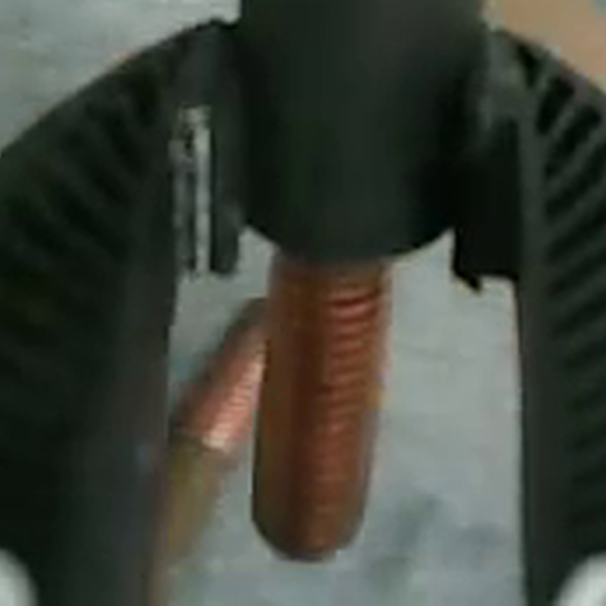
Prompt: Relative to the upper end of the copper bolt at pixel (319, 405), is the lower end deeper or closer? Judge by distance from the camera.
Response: deeper

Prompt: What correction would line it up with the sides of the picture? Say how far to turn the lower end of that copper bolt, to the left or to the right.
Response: turn it 5 degrees to the right

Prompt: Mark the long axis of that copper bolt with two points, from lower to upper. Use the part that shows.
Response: (306, 559) and (331, 260)

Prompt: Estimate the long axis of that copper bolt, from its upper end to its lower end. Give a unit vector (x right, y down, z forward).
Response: x=-0.06, y=0.80, z=0.59

